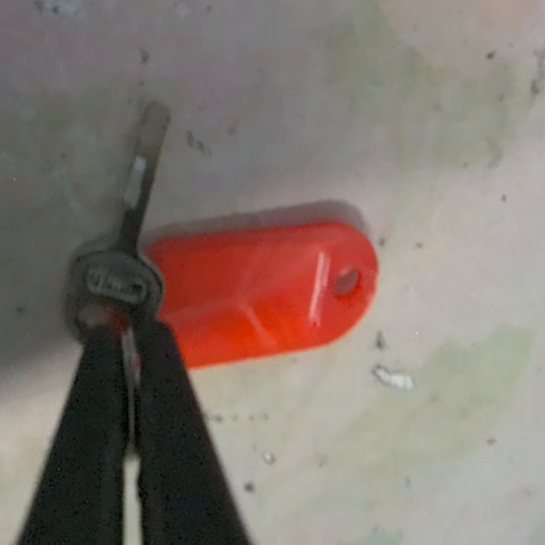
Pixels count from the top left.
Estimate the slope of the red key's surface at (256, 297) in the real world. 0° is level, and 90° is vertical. 3 deg
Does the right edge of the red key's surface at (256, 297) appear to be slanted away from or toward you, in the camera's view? Away from me
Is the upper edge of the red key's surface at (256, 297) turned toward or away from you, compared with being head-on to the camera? Toward me
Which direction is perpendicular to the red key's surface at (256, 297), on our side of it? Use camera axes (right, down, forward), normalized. x=0.47, y=0.48, z=-0.74
